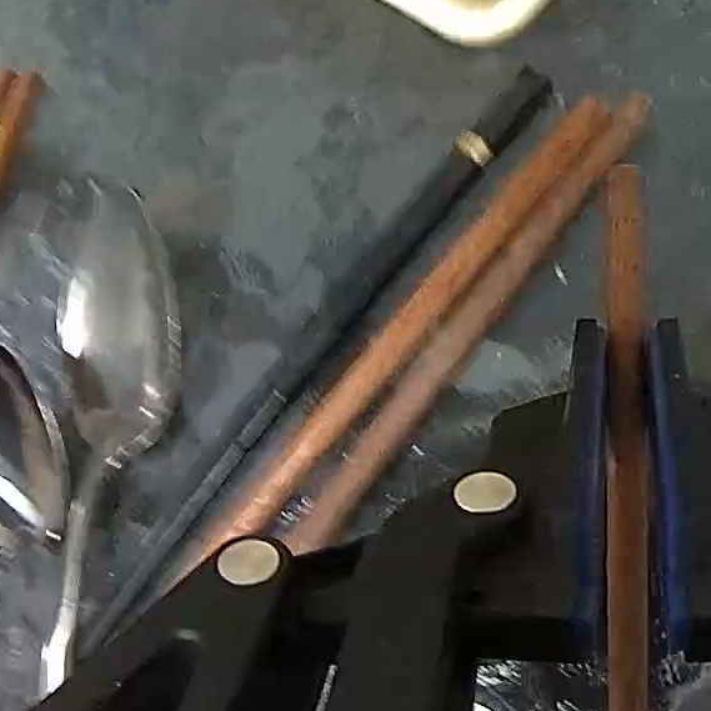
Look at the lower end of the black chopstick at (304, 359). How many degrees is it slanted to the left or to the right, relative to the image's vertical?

Left by 38°

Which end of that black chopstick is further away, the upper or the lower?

Lower

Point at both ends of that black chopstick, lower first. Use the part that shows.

(89, 649) and (541, 72)

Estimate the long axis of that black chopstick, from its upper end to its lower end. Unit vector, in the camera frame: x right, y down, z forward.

[-0.62, 0.78, 0.10]

